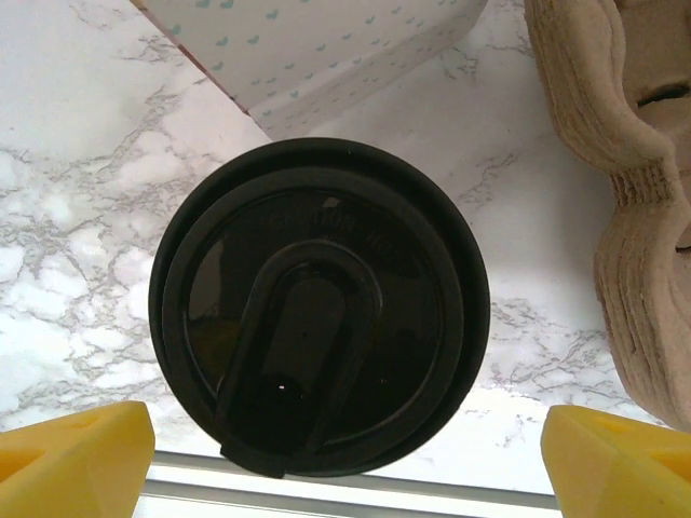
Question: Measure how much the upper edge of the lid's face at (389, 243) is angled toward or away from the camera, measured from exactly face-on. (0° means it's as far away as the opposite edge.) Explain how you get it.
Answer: Normal (right, down, forward): x=-0.08, y=0.12, z=-0.99
Result: 5 degrees toward the camera

